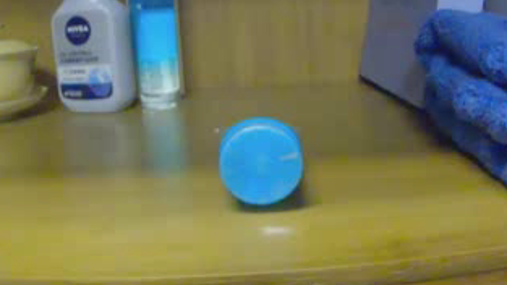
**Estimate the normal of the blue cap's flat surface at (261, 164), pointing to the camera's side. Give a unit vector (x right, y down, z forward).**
[-0.01, 0.05, -1.00]

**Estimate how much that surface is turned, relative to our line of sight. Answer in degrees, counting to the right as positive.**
0

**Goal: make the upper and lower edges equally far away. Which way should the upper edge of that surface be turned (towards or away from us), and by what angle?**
Turn it away from us by 6 degrees.

